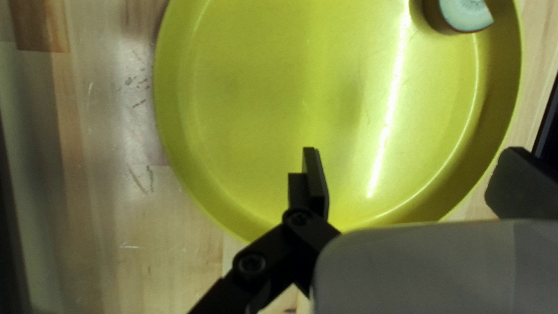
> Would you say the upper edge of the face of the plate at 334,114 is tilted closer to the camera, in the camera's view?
yep
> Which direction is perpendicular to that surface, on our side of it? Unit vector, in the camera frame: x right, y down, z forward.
[0.07, 0.30, -0.95]
